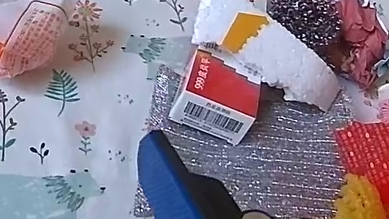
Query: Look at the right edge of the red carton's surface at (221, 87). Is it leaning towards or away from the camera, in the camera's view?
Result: Away from the camera.
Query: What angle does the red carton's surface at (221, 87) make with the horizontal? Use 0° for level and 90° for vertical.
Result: 2°.
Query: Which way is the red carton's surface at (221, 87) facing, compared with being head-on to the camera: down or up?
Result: Up.
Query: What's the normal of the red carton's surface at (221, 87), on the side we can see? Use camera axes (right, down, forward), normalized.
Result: [0.33, -0.58, -0.74]
